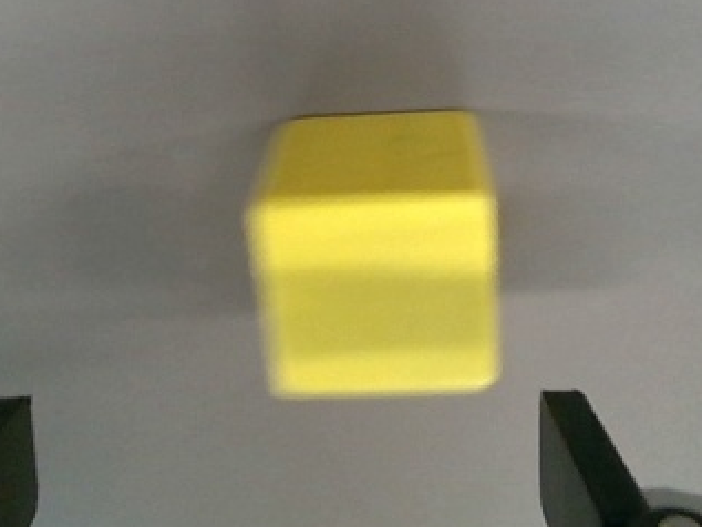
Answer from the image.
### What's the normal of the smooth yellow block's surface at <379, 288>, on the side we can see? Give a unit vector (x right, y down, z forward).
(-0.07, 0.47, -0.88)

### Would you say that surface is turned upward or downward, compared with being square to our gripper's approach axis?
Down

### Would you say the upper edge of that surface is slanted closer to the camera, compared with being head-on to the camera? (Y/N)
Y

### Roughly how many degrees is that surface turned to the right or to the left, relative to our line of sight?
2 degrees left

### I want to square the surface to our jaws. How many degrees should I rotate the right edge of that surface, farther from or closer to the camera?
Turn it 5 degrees farther from the camera

